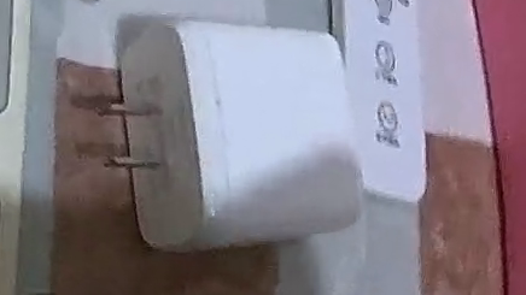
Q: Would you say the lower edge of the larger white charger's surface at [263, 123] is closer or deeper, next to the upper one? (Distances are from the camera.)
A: Closer.
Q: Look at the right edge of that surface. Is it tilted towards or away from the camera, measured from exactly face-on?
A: Away from the camera.
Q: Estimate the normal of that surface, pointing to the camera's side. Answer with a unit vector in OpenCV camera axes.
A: (0.67, -0.17, -0.72)
